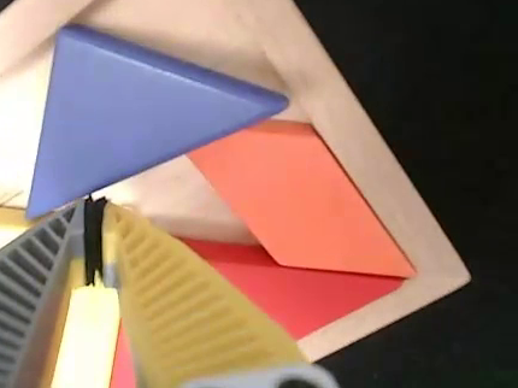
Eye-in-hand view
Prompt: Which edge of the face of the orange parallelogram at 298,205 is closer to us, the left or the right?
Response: left

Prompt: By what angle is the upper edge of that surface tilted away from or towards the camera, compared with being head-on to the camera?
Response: 33 degrees towards

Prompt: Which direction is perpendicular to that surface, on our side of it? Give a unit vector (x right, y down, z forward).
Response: x=0.17, y=0.52, z=-0.84

